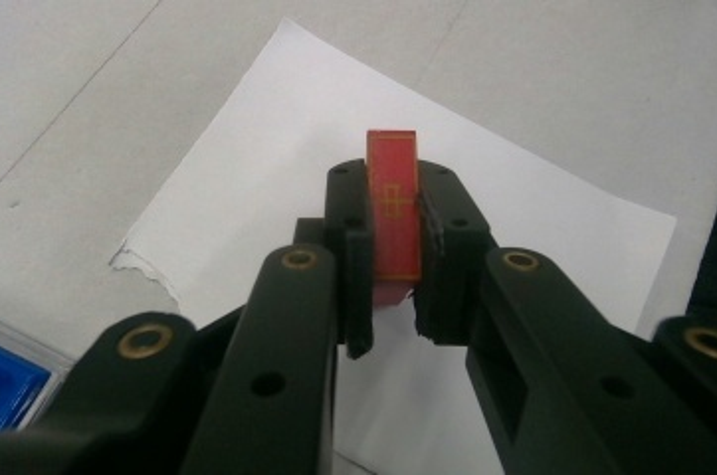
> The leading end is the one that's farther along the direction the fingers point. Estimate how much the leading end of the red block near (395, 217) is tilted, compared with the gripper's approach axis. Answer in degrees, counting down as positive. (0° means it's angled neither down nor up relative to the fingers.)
-60
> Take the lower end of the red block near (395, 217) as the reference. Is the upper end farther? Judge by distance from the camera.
Yes
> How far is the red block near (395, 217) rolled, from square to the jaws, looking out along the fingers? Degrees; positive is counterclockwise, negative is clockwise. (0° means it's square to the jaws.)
3
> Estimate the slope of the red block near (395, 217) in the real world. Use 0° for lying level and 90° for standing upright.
3°
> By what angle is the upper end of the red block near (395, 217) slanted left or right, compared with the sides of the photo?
Left by 4°
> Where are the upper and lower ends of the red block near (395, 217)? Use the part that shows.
(389, 130) and (400, 303)
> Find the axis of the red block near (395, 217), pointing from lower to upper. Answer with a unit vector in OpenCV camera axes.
(-0.04, -0.98, 0.21)
